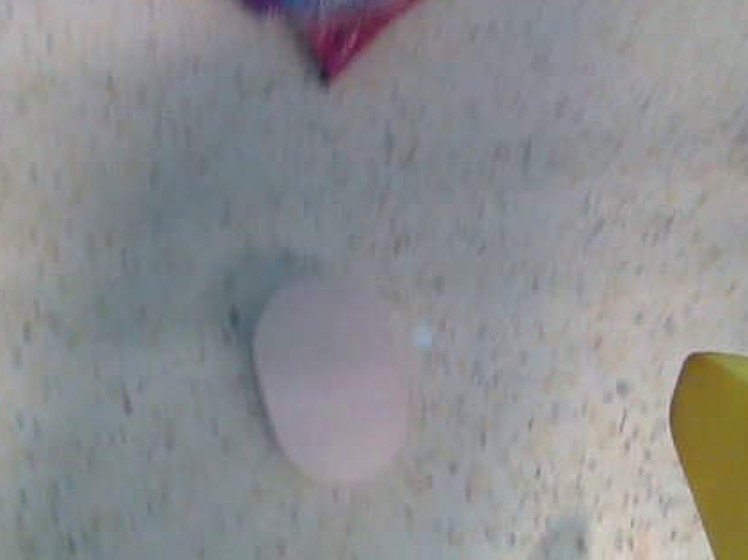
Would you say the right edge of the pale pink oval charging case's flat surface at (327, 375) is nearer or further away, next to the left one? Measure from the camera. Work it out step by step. Normal (right, down, forward): x=0.28, y=-0.24, z=-0.93
Result: Further away
